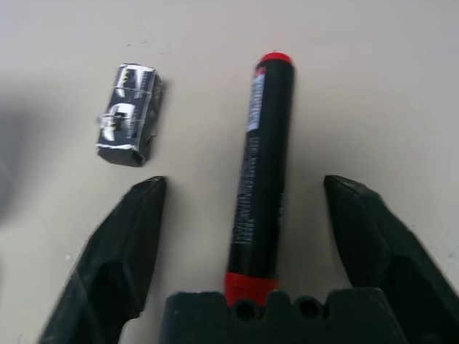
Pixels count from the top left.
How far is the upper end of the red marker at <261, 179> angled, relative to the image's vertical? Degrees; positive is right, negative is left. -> 6
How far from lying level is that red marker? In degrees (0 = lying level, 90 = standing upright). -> 4°.
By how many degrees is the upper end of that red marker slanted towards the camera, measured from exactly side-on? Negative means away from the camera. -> -14
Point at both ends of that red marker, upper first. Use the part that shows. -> <275, 52> and <246, 309>
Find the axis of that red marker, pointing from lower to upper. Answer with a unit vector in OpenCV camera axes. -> x=0.13, y=-0.97, z=0.22
